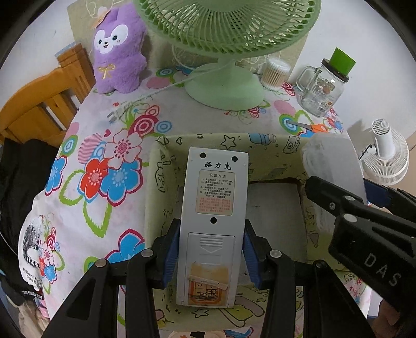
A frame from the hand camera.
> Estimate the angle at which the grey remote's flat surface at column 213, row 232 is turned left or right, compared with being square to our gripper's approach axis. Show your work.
Normal (right, down, forward): (0.04, -0.25, -0.97)
Fingers: (0.00, -0.19, 0.98)
Result: 2° right
